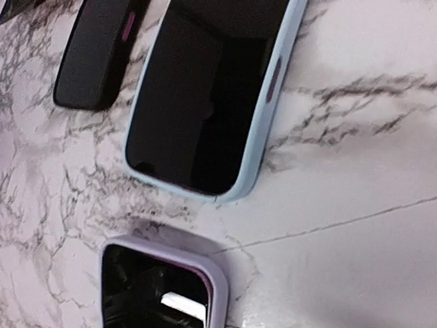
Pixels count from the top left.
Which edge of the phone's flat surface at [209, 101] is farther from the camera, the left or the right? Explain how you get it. Normal (right, down, forward): x=-0.56, y=-0.10, z=-0.82
Result: Left
